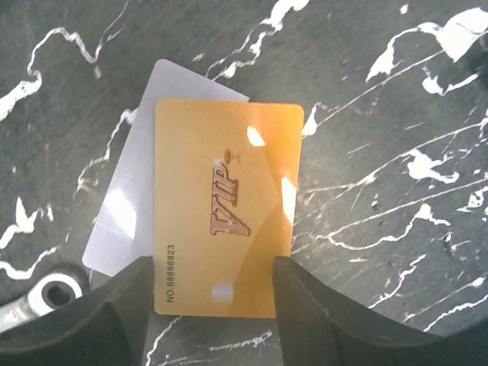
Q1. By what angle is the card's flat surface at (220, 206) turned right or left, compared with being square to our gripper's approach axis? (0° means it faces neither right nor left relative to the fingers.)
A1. 0 degrees

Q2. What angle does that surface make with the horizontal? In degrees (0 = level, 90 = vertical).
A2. 1 degree

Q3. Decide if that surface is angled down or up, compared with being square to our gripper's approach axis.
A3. Up

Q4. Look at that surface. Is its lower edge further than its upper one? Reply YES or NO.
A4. YES

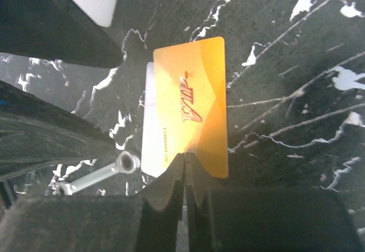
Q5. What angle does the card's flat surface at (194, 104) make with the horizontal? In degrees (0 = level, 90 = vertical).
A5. 0 degrees

